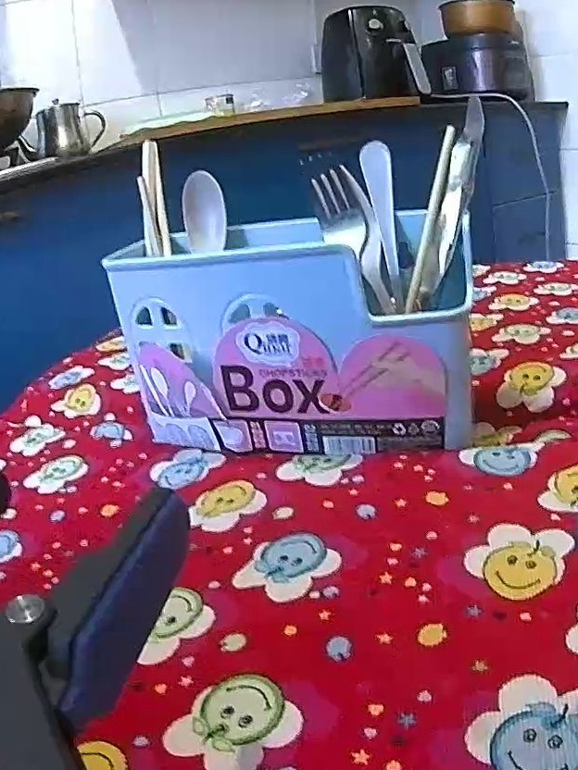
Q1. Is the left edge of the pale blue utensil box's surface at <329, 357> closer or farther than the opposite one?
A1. Farther

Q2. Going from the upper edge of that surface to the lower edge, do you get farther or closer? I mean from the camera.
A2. Farther

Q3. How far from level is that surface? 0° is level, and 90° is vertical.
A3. 88 degrees

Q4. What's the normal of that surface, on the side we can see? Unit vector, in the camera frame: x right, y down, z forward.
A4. [-0.24, 0.46, -0.85]

